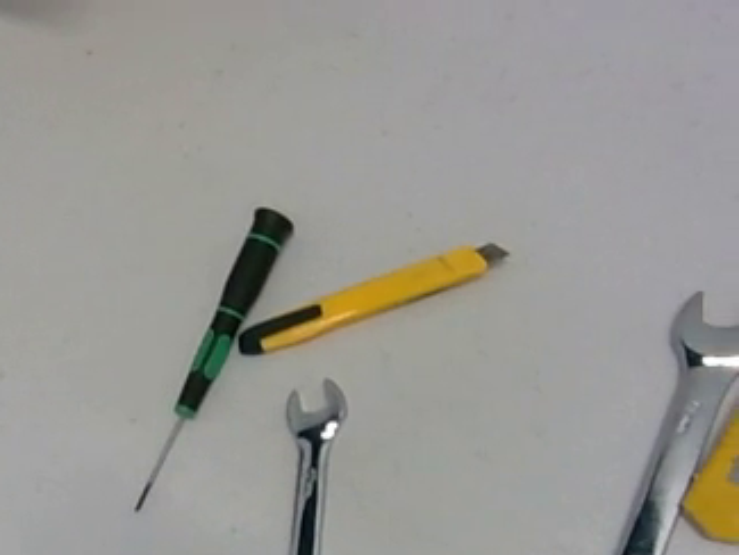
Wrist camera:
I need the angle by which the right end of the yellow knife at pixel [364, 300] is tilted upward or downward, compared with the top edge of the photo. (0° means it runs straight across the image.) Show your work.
Ends: right [504, 247]; left [239, 347]
Result: Upward by 21 degrees.

